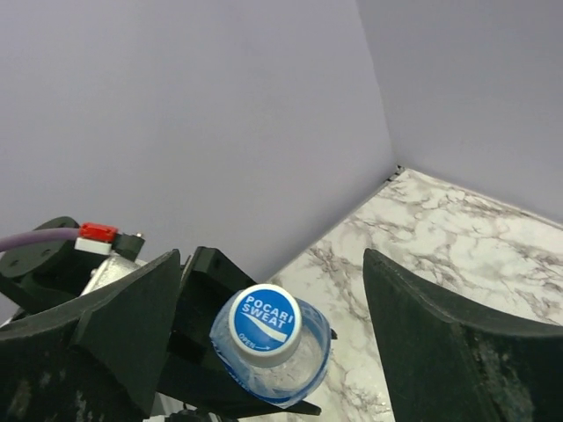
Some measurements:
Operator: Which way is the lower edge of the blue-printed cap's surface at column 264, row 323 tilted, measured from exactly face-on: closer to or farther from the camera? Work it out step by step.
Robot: Normal (right, down, forward): x=0.05, y=-0.45, z=-0.89
Result: closer
